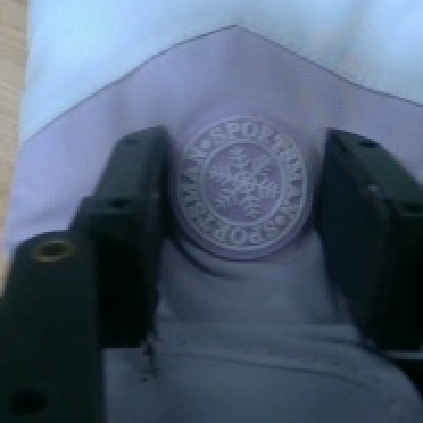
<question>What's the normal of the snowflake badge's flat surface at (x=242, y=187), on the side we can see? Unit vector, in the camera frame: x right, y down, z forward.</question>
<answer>[0.01, -0.02, -1.00]</answer>
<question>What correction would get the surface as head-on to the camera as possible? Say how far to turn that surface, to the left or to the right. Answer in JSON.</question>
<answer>{"turn": "left", "degrees": 4}</answer>
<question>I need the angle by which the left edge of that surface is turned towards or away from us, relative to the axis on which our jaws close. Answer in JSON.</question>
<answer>{"direction": "away", "degrees": 2}</answer>
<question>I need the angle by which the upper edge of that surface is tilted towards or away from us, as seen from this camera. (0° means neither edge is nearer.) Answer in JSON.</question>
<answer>{"direction": "away", "degrees": 4}</answer>
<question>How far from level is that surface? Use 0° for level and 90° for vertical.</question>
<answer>17 degrees</answer>
